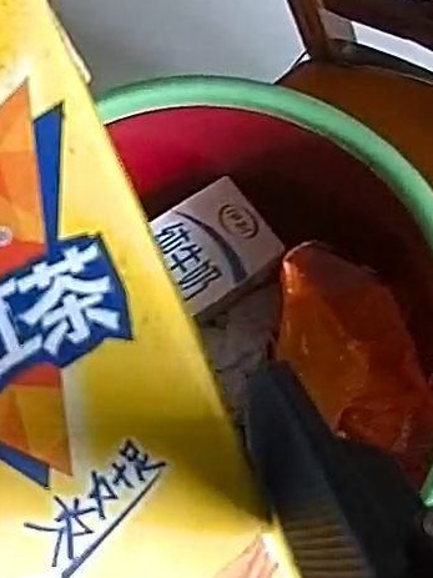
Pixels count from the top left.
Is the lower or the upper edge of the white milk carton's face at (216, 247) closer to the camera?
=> Lower.
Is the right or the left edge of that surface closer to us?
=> Left.
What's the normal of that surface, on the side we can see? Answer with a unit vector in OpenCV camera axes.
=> [0.14, -0.31, -0.94]
